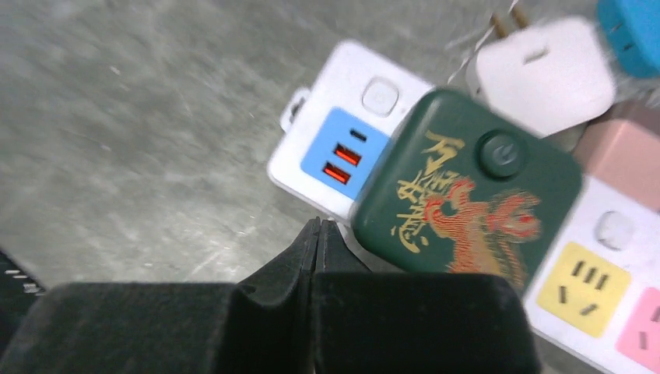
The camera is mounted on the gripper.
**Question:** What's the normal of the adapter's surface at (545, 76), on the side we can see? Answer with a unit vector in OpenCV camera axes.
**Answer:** x=-0.03, y=-0.05, z=-1.00

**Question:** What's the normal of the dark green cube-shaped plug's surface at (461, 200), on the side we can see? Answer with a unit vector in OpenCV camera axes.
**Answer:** x=-0.05, y=0.00, z=-1.00

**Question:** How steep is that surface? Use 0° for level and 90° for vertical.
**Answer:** 2 degrees

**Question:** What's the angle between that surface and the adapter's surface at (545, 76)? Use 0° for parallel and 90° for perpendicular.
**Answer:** 3 degrees

